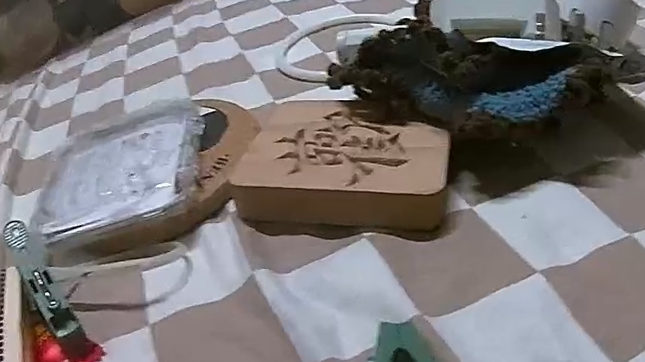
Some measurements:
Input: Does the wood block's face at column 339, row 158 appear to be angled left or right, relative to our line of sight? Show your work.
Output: Normal (right, down, forward): [-0.12, -0.81, -0.57]
Result: Left
